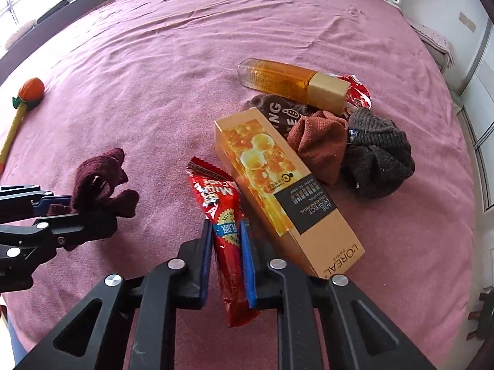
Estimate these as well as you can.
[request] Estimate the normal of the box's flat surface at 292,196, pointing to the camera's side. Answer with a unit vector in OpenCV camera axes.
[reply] (0.04, -0.41, -0.91)
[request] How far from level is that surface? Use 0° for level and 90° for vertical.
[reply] 2 degrees
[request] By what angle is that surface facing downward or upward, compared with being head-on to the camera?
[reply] Upward by 21 degrees
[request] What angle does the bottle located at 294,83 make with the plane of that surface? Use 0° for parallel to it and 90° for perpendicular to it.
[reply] 13 degrees
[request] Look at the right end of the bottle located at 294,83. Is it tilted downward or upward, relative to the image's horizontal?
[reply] Downward
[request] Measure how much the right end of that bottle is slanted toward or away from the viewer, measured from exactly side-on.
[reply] Toward the viewer by 25 degrees
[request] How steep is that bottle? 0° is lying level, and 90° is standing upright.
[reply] 11 degrees
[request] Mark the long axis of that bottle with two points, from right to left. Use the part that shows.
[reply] 350,102 and 237,70
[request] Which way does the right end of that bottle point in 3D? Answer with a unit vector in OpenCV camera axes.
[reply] (0.78, 0.46, -0.42)
